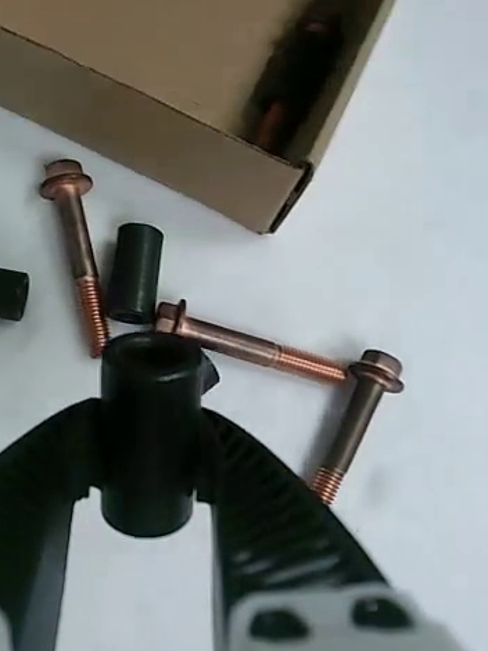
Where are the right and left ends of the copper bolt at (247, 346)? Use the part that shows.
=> (345, 378) and (155, 317)
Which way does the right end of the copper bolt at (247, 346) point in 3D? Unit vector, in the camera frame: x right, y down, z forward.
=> (0.92, 0.30, 0.25)
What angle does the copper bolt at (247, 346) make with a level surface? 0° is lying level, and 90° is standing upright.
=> 6 deg.
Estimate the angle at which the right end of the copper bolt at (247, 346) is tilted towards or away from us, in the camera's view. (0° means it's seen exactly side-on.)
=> Away by 16 deg.
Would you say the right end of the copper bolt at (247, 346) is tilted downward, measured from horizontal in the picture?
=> Yes.
